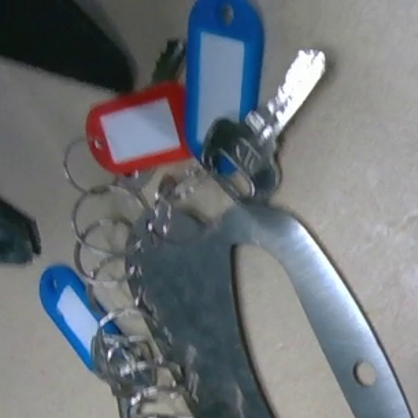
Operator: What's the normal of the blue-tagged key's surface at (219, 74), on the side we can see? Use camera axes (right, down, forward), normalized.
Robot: [-0.64, 0.17, -0.75]
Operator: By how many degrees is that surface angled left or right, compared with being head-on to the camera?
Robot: Left by 38°
